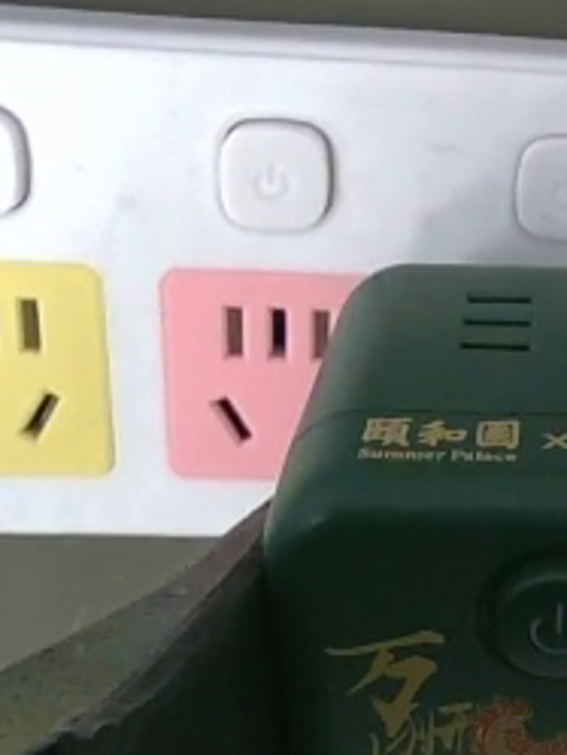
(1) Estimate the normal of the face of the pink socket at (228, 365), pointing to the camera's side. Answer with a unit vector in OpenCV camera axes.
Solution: (-0.09, 0.35, -0.93)
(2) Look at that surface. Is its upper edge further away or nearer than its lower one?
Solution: Nearer.
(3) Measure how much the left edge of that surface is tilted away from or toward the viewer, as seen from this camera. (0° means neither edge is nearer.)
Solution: 8 degrees away from the viewer.
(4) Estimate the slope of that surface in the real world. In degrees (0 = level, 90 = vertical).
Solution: 3 degrees.
